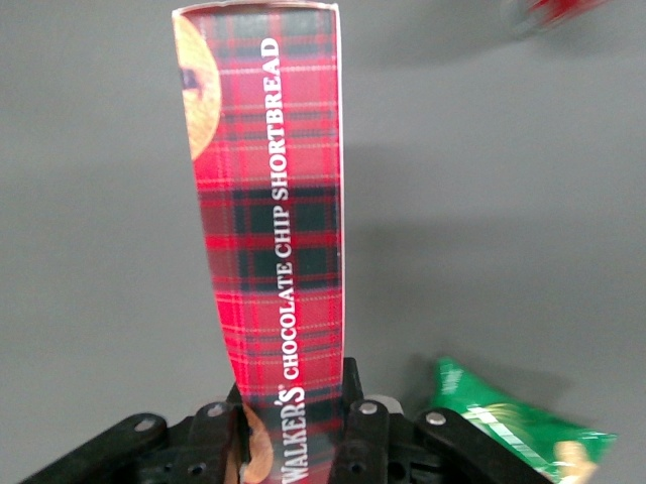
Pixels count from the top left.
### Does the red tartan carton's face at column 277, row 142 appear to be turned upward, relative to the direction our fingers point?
no

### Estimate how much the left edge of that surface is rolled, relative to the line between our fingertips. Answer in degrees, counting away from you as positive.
-4

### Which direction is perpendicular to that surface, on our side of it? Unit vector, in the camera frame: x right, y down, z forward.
(0.08, 0.36, -0.93)

